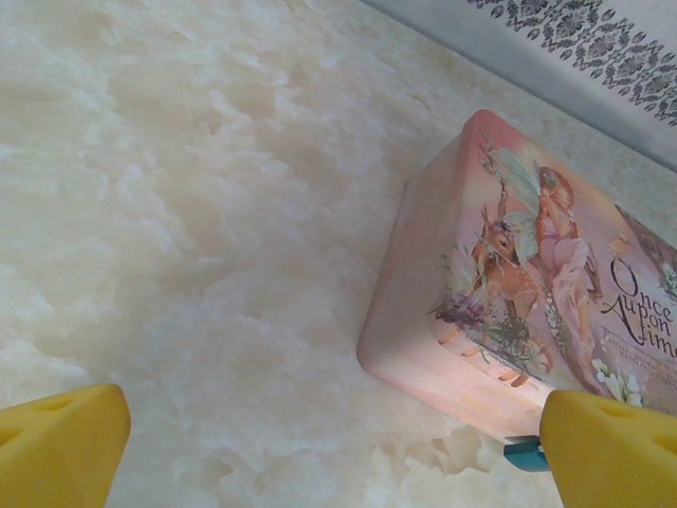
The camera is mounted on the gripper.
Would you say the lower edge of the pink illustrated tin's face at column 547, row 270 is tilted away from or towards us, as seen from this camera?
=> towards us
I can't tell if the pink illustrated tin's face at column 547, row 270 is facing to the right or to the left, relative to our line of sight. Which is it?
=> to the right
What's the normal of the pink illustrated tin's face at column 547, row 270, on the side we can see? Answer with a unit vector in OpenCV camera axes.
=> [0.46, -0.42, -0.78]
